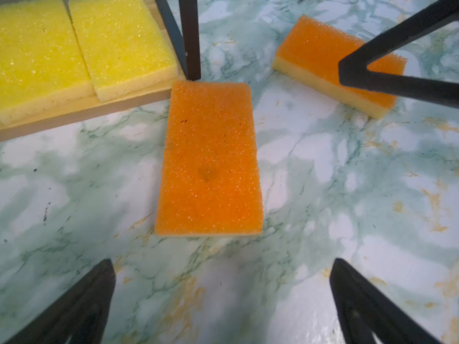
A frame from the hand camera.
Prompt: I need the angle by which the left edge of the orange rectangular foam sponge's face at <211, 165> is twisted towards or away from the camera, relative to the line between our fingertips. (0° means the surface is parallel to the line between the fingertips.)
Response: 3° towards the camera

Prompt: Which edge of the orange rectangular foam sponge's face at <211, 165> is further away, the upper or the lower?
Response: the upper edge

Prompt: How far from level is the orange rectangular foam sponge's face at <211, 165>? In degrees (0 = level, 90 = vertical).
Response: 1°

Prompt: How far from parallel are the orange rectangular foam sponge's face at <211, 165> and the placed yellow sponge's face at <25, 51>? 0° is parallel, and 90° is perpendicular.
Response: 0°

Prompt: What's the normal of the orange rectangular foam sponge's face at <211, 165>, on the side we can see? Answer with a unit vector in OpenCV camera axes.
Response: x=0.10, y=-0.38, z=-0.92

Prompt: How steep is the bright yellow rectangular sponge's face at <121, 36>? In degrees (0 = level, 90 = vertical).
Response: 1°

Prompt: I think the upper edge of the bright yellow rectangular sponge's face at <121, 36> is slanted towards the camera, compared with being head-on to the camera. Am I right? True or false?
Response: false

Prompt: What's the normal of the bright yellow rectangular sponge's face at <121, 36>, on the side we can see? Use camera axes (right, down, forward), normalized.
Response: x=0.10, y=-0.39, z=-0.92

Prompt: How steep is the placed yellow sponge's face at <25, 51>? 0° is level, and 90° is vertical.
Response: 1°

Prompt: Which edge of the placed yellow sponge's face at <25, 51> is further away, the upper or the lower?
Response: the upper edge

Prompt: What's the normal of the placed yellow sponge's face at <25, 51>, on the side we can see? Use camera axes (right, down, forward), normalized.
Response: x=0.10, y=-0.38, z=-0.92

